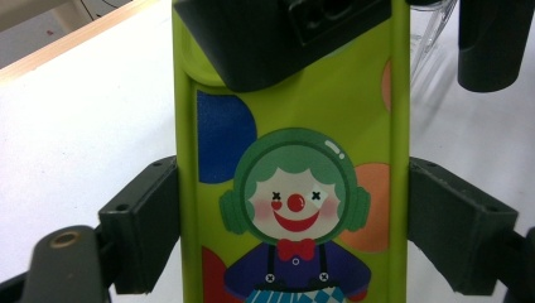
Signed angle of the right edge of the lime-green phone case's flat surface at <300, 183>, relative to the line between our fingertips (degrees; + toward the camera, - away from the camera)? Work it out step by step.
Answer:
Normal (right, down, forward): (0.00, 0.04, -1.00)
Line between the fingertips: (1.00, 0.00, 0.00)
Result: 0
